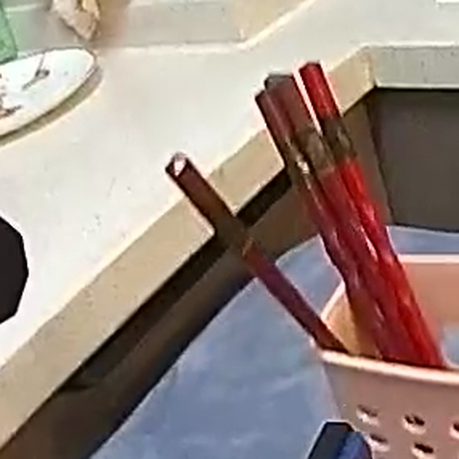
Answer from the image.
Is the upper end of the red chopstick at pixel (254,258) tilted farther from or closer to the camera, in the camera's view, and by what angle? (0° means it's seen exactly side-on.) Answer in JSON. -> {"direction": "closer", "degrees": 42}
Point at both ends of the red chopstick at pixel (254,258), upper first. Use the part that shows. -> (170,159) and (340,355)
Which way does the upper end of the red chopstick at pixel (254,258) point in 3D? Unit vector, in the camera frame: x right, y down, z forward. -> x=-0.51, y=-0.58, z=-0.63
